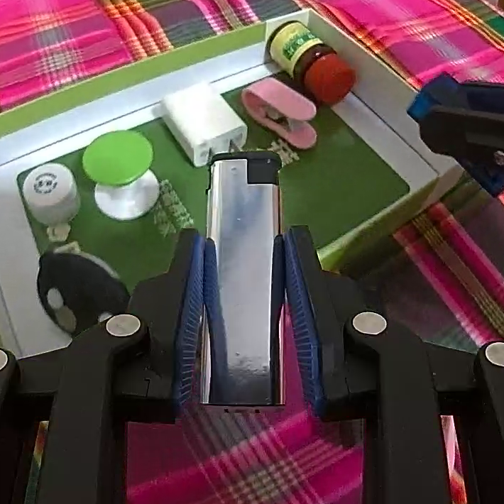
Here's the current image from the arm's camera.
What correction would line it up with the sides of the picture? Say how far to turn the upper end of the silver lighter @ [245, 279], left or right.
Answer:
Turn it 1 degree left
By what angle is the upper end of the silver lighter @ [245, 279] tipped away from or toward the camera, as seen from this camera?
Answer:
18 degrees away from the camera
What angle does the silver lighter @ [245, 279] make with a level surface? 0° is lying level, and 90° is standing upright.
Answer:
7 degrees
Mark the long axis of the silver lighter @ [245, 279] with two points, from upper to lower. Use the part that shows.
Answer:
[246, 151] and [243, 406]
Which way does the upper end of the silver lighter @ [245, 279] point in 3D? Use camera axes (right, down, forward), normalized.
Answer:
[0.00, -0.94, 0.34]
